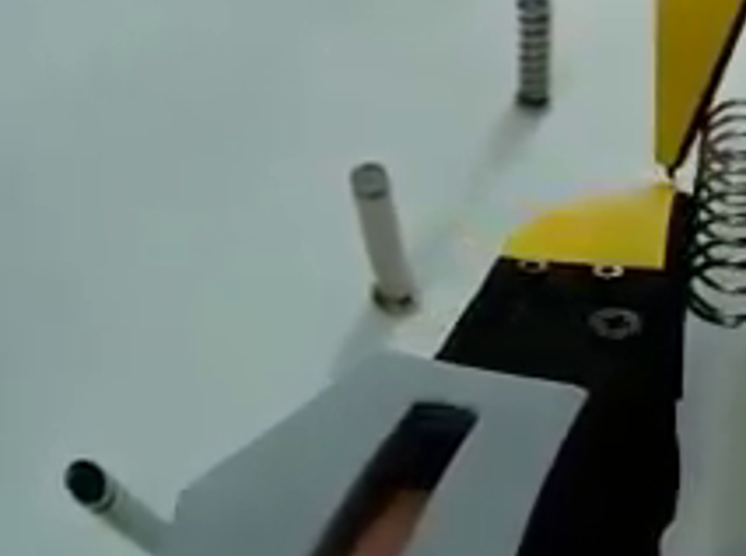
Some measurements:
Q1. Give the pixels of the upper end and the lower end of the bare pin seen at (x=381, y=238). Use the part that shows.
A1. (x=366, y=162) and (x=401, y=313)

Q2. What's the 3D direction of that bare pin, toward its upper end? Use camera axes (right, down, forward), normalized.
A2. (-0.13, -0.61, -0.78)

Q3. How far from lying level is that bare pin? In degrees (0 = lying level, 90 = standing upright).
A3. 89°

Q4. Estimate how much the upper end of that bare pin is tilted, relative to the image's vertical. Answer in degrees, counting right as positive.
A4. -13

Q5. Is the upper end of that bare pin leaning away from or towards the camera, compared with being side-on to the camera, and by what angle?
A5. Towards by 49°

